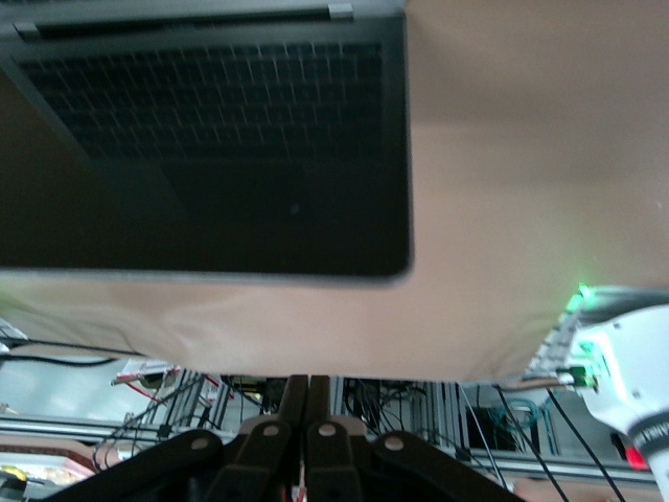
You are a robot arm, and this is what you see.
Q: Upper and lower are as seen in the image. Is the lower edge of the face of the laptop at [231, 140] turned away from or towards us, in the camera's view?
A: Towards us
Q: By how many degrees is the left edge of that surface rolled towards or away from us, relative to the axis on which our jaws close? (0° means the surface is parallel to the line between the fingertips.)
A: Away from us by 5°
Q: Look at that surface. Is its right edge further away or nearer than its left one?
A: Nearer
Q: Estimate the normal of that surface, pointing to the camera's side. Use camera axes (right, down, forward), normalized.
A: [-0.10, -0.63, -0.77]
